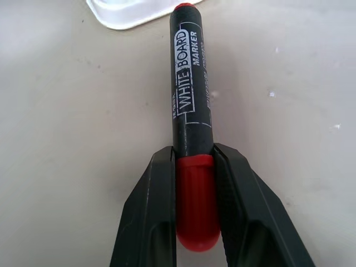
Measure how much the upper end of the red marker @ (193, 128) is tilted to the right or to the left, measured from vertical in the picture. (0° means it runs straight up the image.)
3 degrees left
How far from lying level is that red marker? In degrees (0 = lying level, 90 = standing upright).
5 degrees
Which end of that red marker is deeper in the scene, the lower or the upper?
Upper
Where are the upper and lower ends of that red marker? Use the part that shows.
(186, 3) and (199, 251)
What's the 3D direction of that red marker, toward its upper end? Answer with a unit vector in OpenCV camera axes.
[-0.02, -0.93, 0.36]
